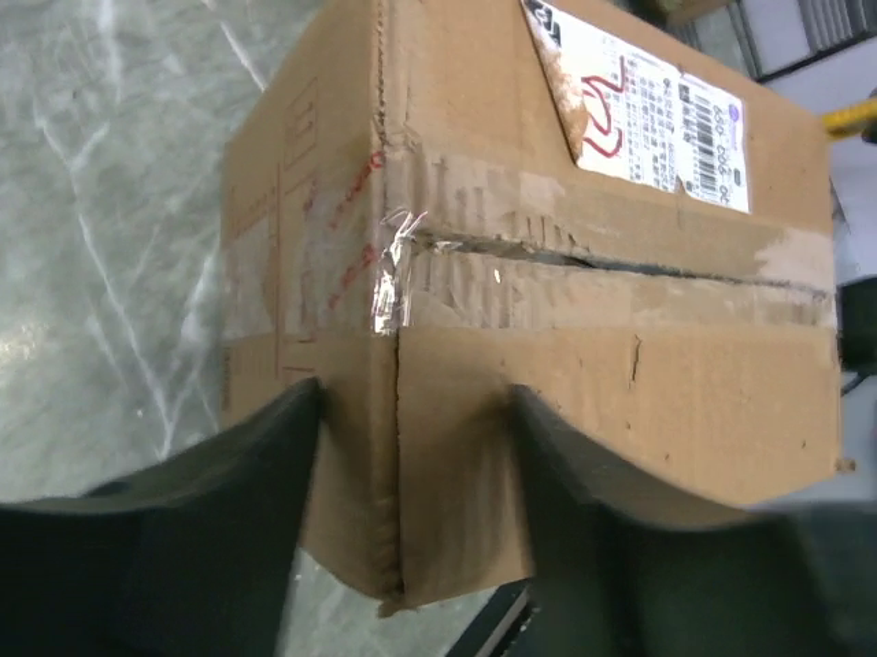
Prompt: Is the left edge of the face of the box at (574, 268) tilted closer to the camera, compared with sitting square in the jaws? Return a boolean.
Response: true

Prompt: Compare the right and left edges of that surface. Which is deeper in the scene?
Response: right

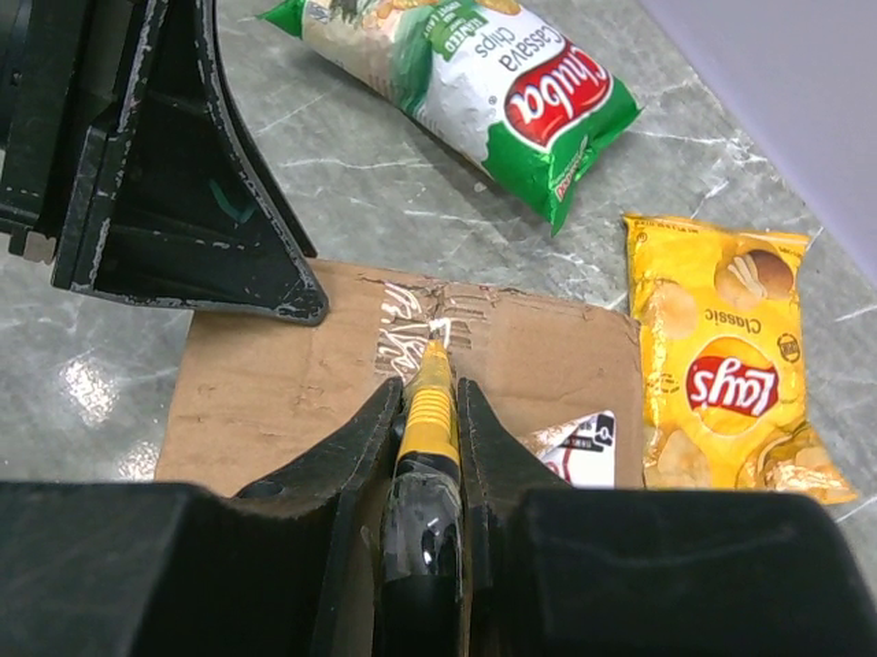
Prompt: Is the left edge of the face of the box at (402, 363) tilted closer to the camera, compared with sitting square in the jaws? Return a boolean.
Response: true

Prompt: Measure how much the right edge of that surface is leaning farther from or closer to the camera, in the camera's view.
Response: 6 deg farther

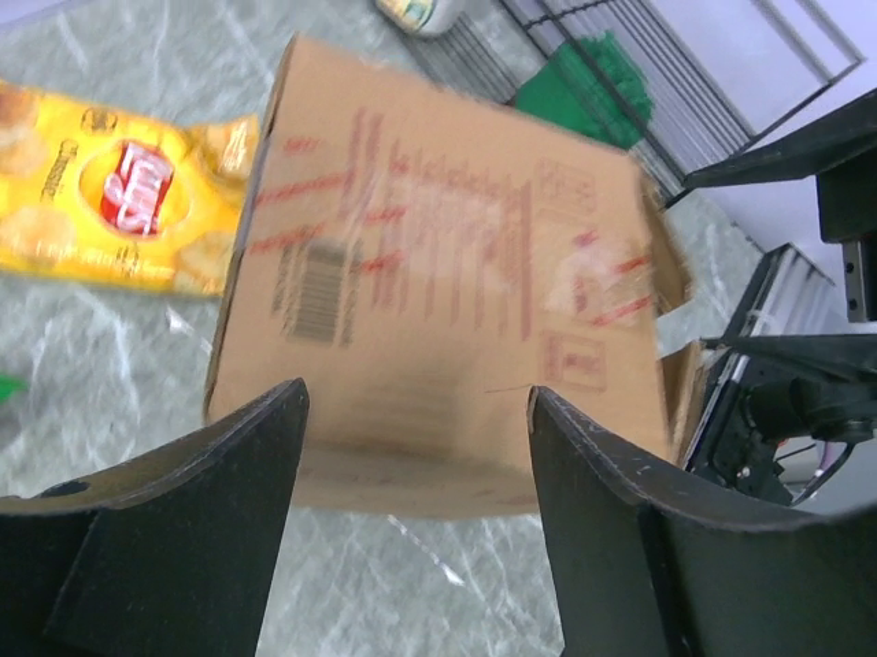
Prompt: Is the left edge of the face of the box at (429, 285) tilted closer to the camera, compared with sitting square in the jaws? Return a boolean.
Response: true

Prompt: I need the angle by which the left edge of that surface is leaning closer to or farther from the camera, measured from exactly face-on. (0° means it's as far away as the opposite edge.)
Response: 22 deg closer

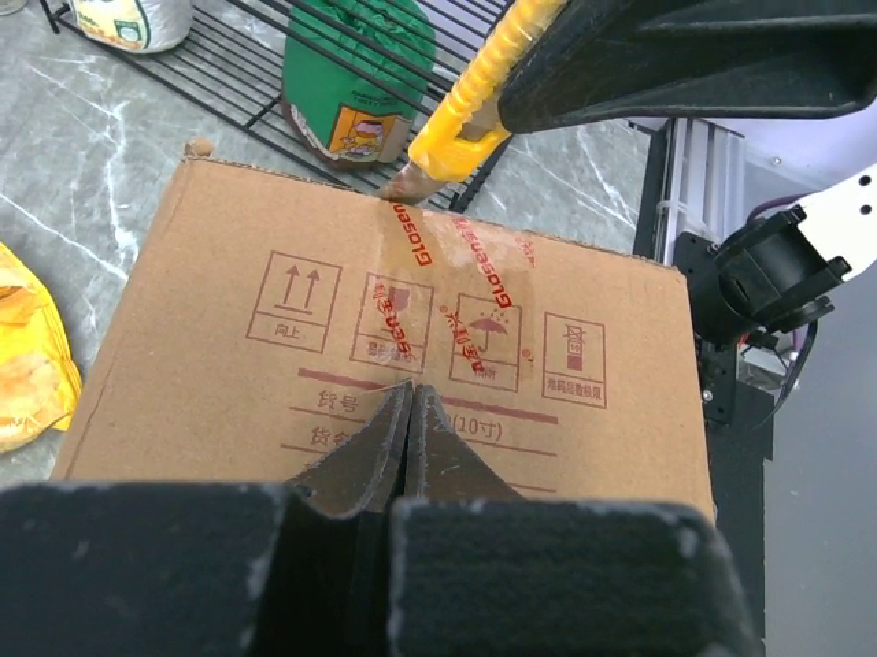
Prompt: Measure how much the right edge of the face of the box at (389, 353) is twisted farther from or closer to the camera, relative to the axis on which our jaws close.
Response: 13 deg farther

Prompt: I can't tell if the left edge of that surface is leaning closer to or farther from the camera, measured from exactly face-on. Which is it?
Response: closer

